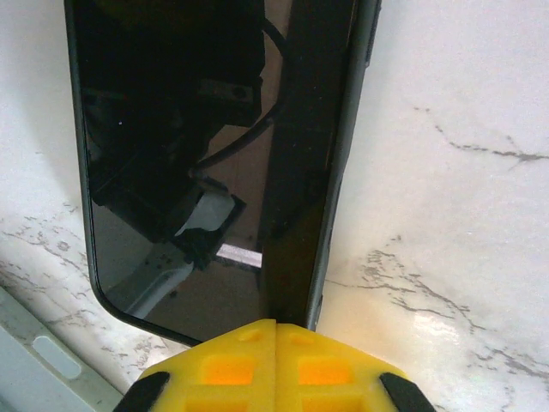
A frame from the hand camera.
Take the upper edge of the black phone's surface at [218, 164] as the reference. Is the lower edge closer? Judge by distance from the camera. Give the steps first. Normal (right, down, forward): x=-0.31, y=0.29, z=-0.91
Result: No.
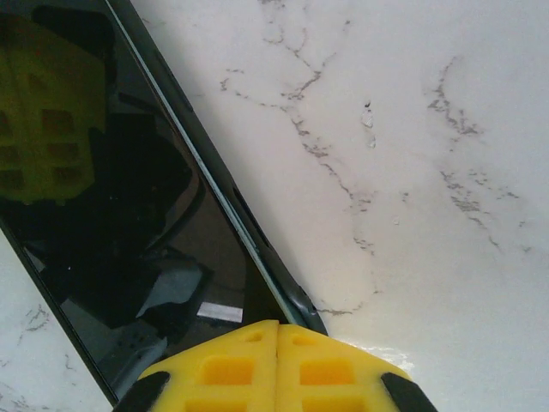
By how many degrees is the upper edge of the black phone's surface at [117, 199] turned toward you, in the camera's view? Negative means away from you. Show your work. Normal (right, down, forward): x=-0.18, y=0.21, z=-0.96
Result: 14
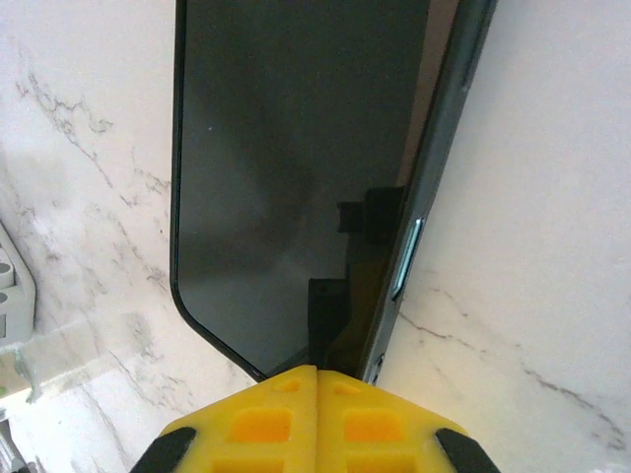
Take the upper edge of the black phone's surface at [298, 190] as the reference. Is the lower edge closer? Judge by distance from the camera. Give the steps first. Normal (right, down, forward): x=-0.60, y=0.21, z=-0.77
Result: No.
